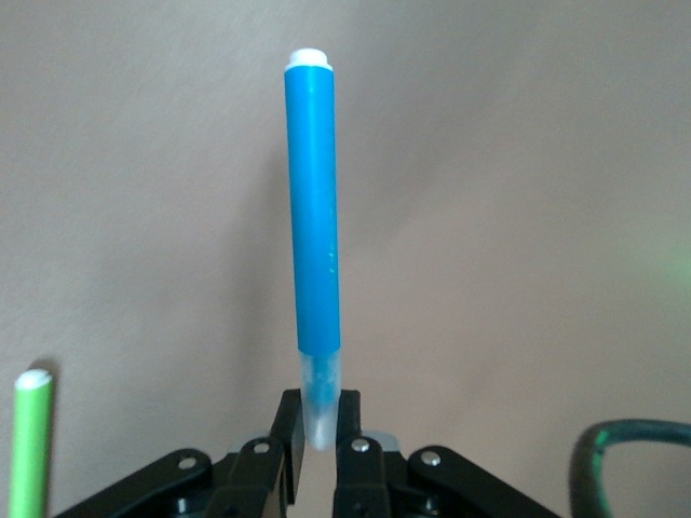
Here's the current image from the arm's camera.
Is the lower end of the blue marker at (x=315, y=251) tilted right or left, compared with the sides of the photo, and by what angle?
2° right.
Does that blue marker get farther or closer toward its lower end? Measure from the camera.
Farther.
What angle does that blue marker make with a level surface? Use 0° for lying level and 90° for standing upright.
1°.
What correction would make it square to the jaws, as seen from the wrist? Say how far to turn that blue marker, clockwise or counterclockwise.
0°.
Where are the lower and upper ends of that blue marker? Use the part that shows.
(x=323, y=449) and (x=309, y=49)
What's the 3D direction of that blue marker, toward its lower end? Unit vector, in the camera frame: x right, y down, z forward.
(0.02, 0.97, 0.25)
